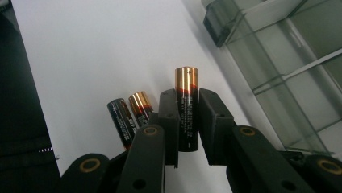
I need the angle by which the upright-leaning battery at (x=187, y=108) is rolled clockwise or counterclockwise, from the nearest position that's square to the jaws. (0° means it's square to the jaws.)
Counterclockwise by 2 deg.
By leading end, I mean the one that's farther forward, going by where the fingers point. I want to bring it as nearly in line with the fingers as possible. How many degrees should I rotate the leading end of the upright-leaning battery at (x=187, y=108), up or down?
Turn it down by 68 deg.
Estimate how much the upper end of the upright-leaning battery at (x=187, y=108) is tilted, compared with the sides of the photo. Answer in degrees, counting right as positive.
-2
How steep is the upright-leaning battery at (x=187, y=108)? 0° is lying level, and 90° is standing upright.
7 deg.
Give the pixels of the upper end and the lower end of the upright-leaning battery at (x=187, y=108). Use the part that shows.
(x=186, y=67) and (x=189, y=151)
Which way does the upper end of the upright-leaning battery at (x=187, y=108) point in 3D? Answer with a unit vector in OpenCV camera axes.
(-0.02, -1.00, 0.08)
